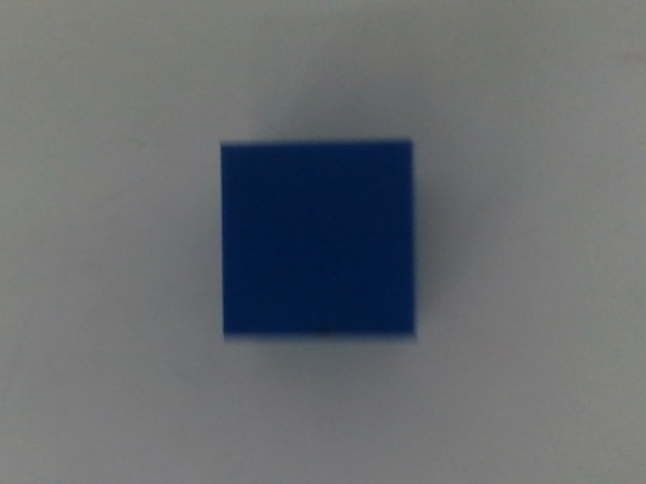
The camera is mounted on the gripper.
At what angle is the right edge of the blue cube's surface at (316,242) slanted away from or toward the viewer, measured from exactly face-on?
4 degrees toward
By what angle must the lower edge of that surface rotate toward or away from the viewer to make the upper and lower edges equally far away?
turn it 7 degrees away from the viewer
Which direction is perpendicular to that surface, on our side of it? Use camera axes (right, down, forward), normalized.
(-0.06, -0.13, -0.99)
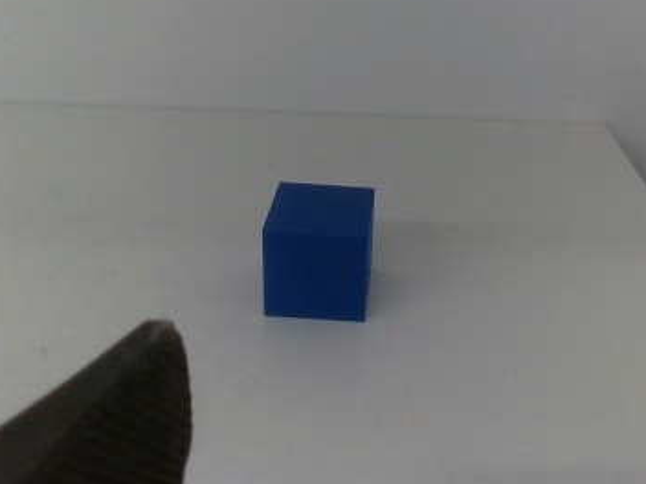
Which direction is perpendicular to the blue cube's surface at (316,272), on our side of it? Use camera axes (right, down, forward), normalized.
(-0.11, 0.59, -0.80)
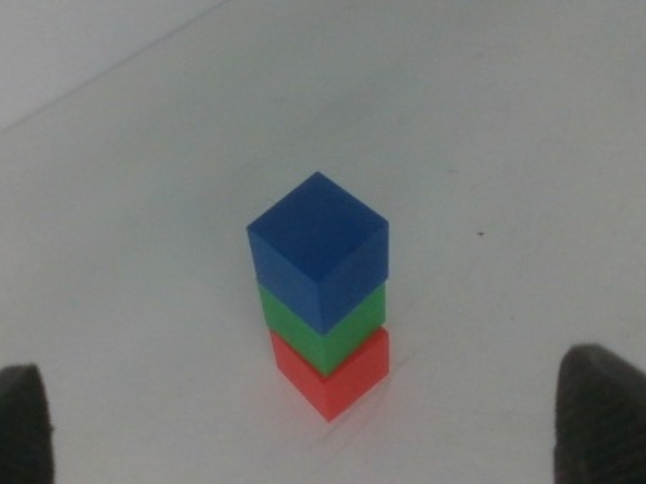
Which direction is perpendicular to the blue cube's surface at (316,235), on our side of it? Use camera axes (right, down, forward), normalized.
(-0.06, -0.51, -0.86)
